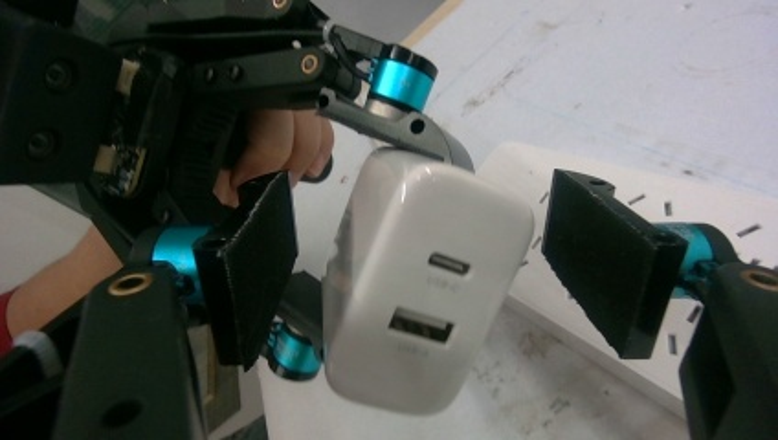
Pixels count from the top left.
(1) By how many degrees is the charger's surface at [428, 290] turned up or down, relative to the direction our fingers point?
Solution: 6° up
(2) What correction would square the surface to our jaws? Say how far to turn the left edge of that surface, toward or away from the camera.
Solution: turn it 5° away from the camera
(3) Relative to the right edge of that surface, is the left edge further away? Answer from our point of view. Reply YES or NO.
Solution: NO
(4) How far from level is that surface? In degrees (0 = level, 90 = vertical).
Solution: 64°
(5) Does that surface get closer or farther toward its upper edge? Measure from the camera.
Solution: closer
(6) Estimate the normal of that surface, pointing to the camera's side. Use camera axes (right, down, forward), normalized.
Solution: [0.09, 0.21, -0.97]
